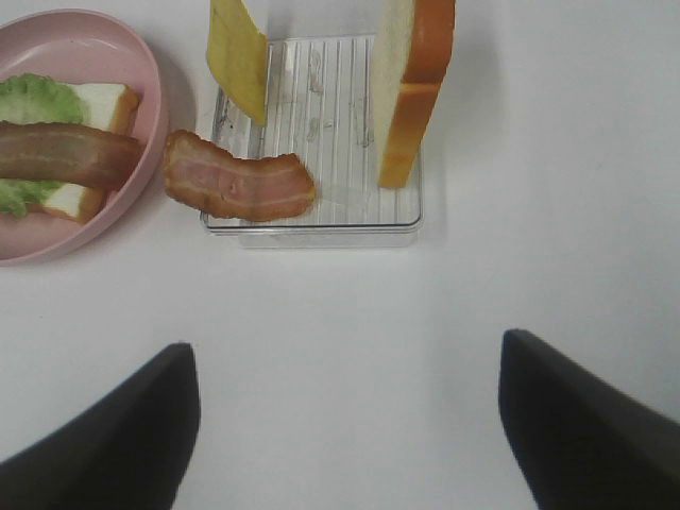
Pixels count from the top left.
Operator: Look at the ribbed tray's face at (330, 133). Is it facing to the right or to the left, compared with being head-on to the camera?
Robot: To the left
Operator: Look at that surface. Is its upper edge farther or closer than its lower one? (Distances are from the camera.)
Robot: Farther
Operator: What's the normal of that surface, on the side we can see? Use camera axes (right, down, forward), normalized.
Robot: (-0.12, -0.34, -0.93)
